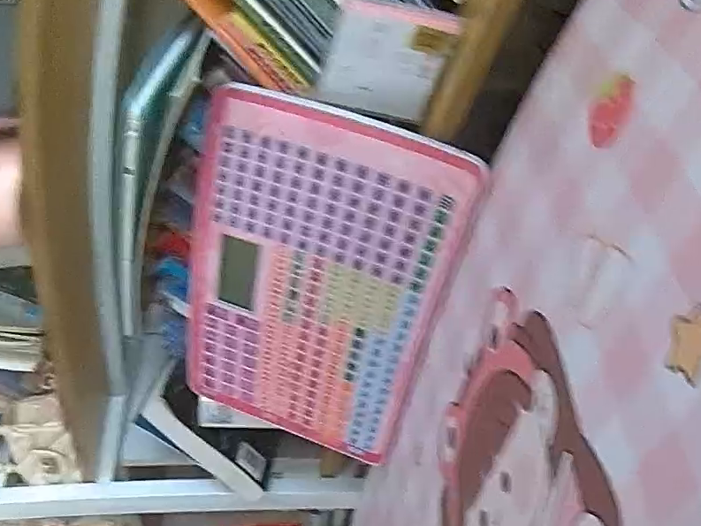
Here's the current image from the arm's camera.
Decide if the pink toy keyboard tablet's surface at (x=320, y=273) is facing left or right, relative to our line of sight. left
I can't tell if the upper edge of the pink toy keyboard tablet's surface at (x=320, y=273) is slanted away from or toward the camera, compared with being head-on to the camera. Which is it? toward
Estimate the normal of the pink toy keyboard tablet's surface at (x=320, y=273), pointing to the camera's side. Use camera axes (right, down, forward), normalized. [-0.41, 0.46, -0.79]
